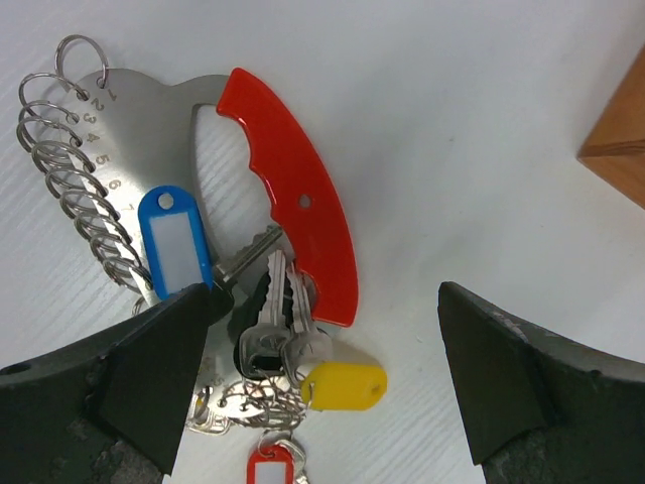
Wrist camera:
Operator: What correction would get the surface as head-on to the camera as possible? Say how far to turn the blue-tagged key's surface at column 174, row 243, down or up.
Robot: turn it 3 degrees up
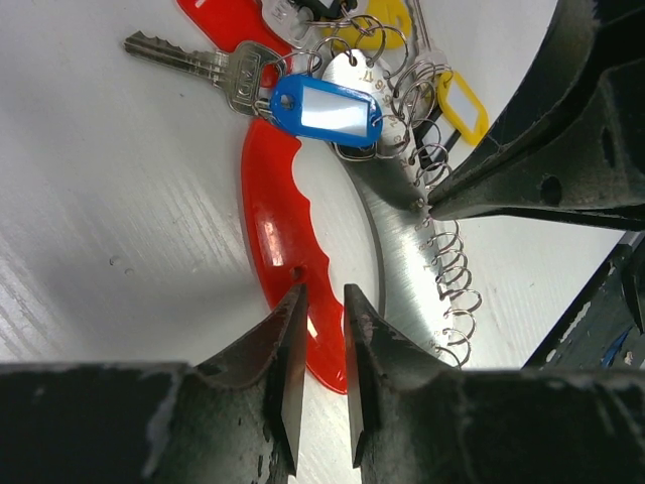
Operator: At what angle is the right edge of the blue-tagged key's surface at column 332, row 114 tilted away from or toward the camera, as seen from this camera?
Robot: 29 degrees away
